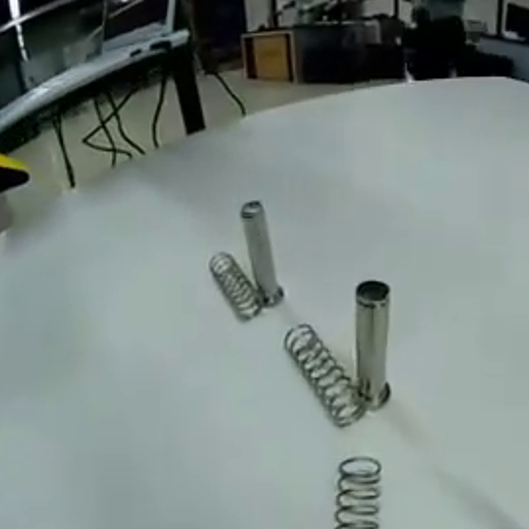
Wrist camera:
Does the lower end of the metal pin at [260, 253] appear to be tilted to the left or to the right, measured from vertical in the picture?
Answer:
Right
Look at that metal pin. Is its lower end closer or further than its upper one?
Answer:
Further
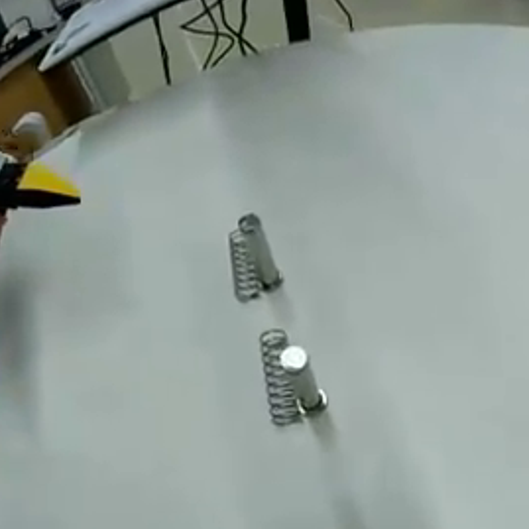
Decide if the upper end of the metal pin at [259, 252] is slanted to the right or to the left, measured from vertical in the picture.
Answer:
Left
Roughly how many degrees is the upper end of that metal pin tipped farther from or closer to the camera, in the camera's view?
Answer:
Closer by 49 degrees
